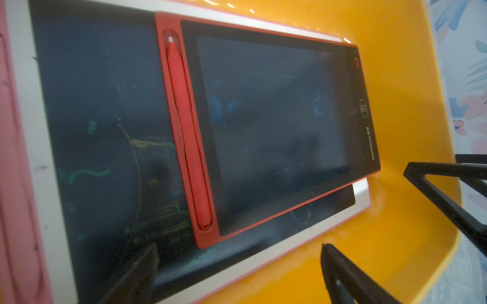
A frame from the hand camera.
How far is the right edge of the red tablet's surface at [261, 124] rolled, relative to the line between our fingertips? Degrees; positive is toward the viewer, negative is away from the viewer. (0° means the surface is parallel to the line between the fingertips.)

-26

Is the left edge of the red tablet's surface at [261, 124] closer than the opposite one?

Yes.

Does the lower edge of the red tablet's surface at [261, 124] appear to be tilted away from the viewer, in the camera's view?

No.

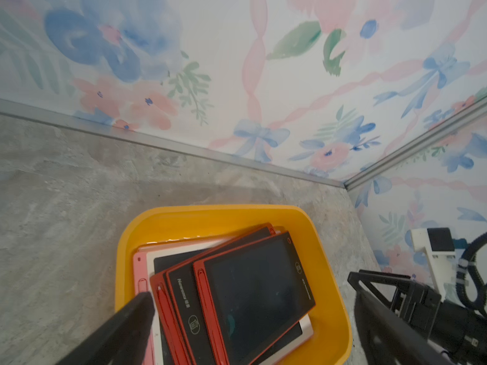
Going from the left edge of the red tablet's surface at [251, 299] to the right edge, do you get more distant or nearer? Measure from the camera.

More distant.

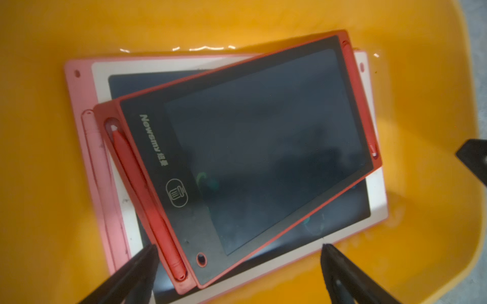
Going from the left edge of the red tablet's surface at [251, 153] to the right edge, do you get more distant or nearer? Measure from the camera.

More distant.

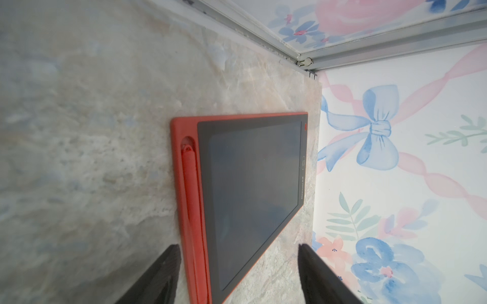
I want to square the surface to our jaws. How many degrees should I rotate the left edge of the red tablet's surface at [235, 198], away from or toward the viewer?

Turn it 52 degrees away from the viewer.

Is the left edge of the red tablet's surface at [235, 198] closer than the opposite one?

Yes.

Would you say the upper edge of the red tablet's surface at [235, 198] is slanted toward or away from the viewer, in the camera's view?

Toward.

